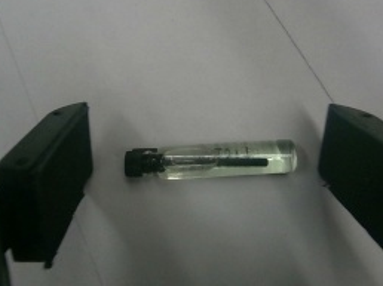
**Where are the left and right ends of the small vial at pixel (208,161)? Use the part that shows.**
(125,164) and (296,157)

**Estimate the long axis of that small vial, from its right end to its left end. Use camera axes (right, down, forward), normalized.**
x=-0.99, y=0.04, z=-0.12

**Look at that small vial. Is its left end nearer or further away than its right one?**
nearer

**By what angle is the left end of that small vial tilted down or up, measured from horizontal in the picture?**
2 degrees down

